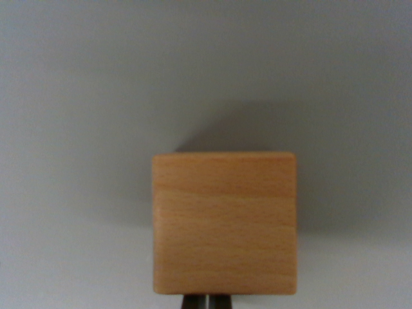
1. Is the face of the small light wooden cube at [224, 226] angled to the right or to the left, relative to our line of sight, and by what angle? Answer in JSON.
{"direction": "left", "degrees": 1}
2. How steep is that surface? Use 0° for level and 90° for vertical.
1 degree
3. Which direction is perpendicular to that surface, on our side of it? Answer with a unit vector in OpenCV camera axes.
(-0.06, 0.01, -1.00)
